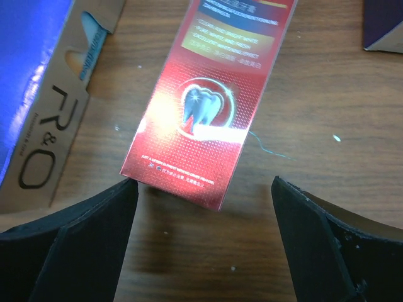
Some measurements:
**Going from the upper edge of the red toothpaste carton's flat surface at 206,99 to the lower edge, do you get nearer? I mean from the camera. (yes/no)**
yes

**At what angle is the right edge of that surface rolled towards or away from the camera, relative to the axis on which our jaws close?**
3 degrees towards

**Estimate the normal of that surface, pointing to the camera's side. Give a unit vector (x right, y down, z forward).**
[-0.08, -0.11, -0.99]

